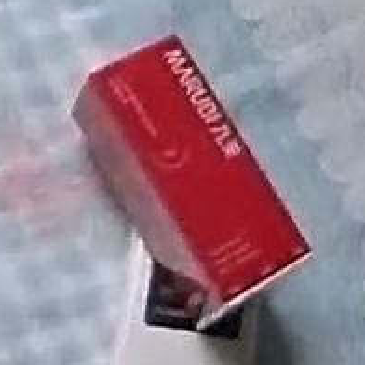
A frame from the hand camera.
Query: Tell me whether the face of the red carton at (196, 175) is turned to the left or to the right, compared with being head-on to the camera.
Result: Right
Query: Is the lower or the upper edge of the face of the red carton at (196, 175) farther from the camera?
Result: Upper
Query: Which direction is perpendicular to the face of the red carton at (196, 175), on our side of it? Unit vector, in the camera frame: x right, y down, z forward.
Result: [0.24, -0.31, -0.92]
